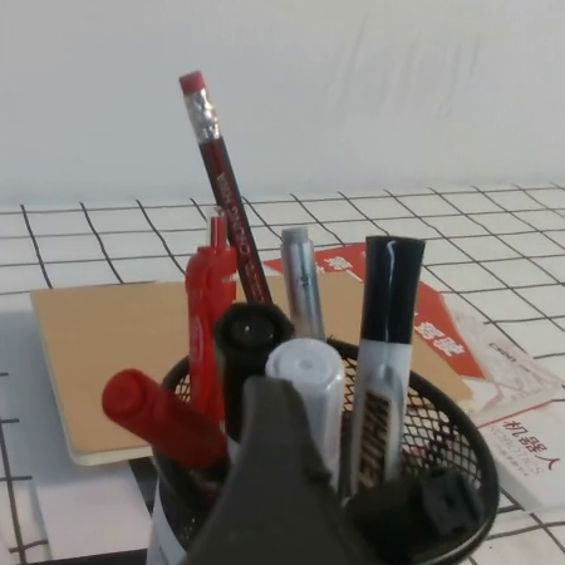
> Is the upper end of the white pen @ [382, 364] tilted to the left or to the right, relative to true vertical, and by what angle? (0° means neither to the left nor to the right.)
12 degrees to the left.
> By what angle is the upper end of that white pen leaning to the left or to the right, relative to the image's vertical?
5 degrees to the right.
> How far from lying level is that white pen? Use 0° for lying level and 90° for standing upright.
64 degrees.
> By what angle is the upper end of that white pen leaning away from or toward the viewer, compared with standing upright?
24 degrees away from the viewer.
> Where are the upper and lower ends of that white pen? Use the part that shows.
[393, 236] and [371, 496]
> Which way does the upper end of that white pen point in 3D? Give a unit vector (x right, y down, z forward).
(0.08, -1.00, -0.04)
